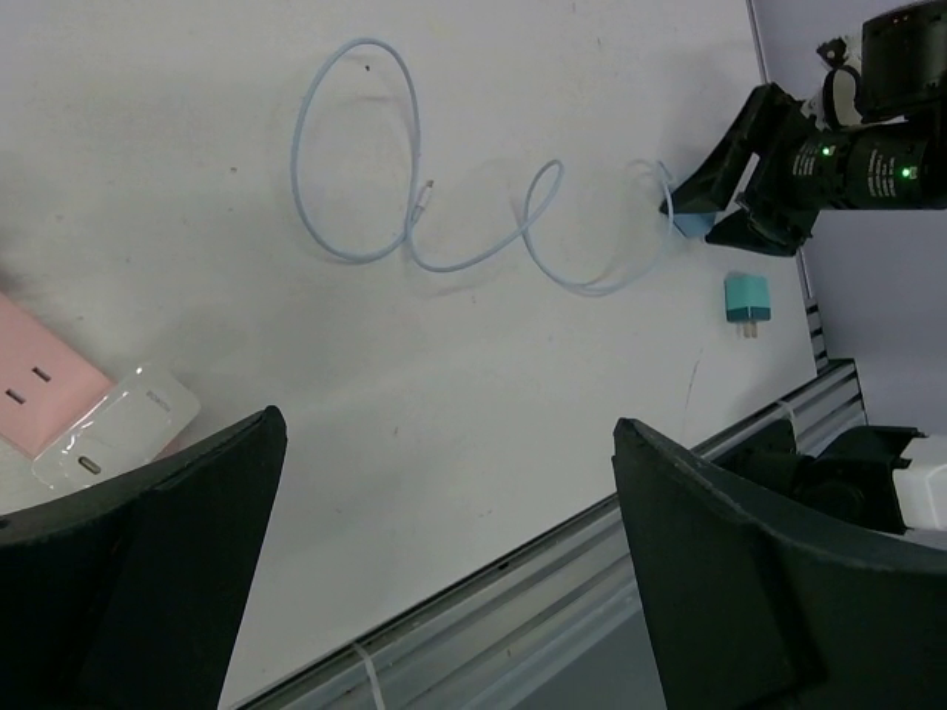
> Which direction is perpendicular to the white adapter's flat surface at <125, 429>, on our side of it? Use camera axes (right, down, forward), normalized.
(0.58, -0.09, -0.81)
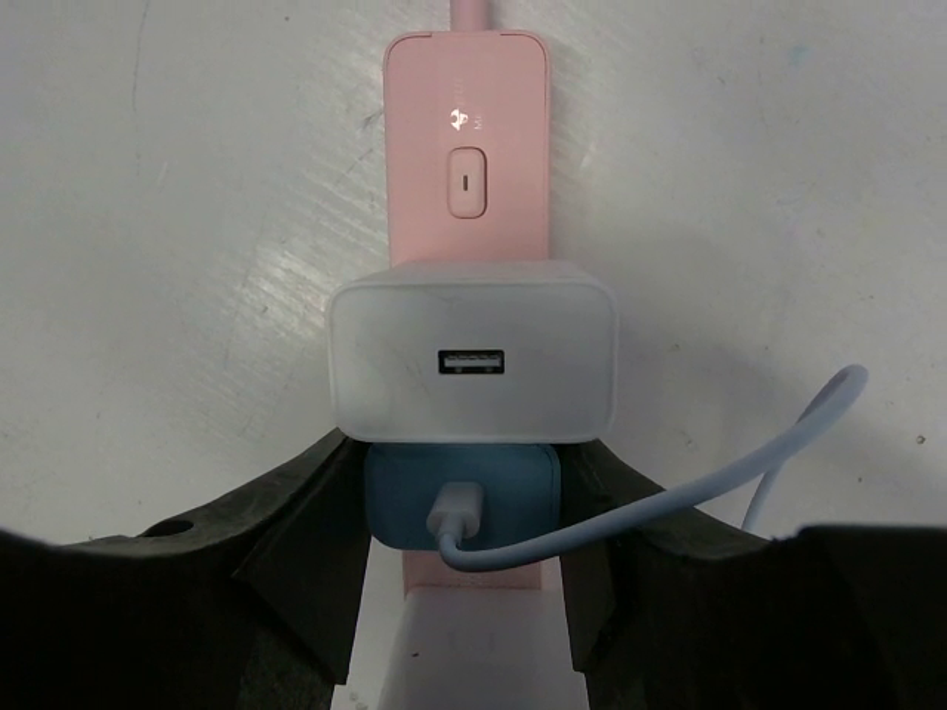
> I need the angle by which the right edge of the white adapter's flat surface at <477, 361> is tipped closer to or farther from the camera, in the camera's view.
4 deg closer
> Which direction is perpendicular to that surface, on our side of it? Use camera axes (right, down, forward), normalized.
(-0.07, 0.19, -0.98)
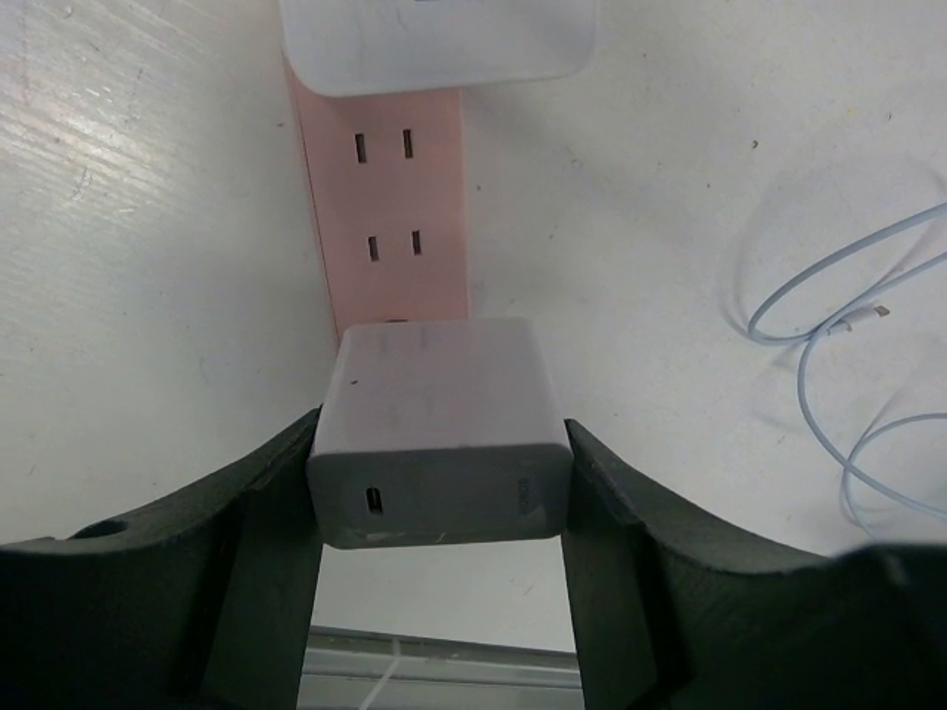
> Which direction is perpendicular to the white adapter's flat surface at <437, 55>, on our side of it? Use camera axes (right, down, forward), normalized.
(0.30, 0.47, -0.83)
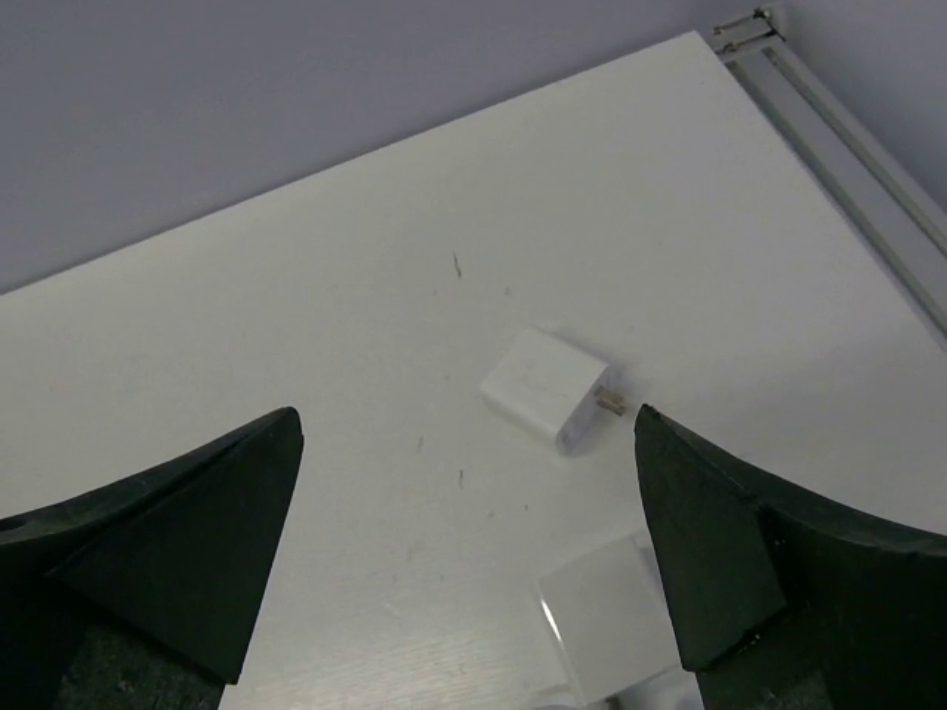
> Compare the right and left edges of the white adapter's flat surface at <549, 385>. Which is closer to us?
right
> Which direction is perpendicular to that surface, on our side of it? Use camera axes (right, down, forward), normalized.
(-0.29, -0.49, -0.82)
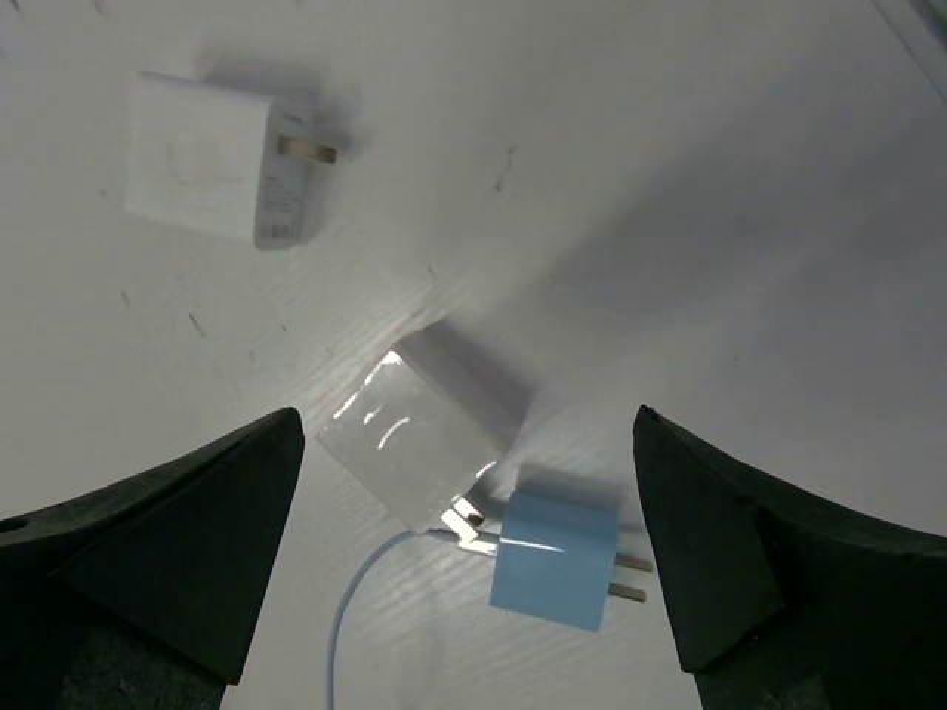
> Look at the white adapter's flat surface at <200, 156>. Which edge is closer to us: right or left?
right
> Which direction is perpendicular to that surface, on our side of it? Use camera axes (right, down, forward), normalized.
(-0.23, 0.18, -0.96)
